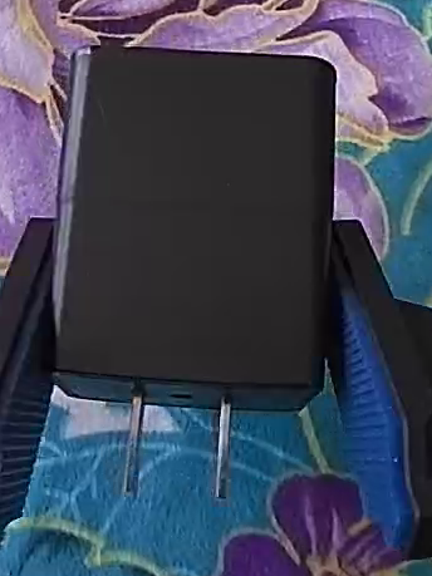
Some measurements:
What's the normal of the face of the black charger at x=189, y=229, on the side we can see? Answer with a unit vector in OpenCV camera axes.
[0.03, -0.16, -0.99]
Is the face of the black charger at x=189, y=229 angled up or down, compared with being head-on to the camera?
up
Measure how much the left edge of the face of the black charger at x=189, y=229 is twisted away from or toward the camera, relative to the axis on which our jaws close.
1 deg away
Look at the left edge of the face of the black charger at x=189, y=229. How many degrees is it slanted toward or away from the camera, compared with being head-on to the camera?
0 deg
